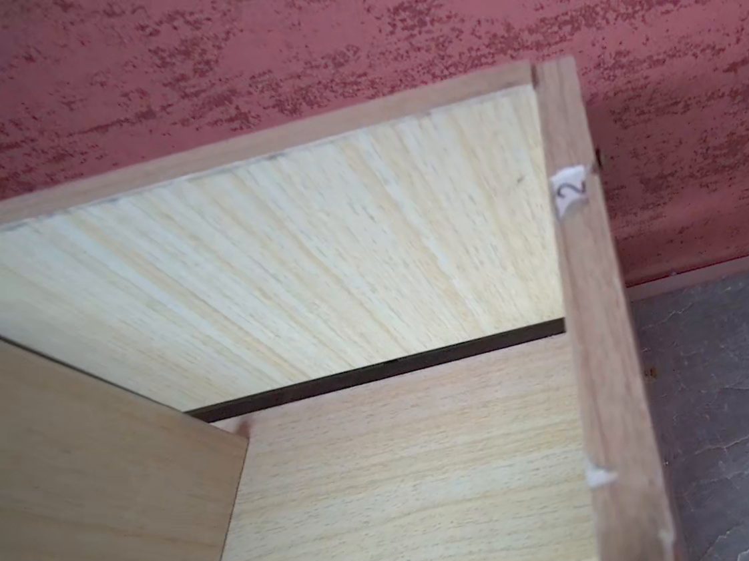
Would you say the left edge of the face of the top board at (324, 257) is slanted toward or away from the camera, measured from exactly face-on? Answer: Away.
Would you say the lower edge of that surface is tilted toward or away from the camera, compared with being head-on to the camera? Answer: Away.
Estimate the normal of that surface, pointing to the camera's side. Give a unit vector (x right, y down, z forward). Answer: [-0.10, 0.73, -0.68]
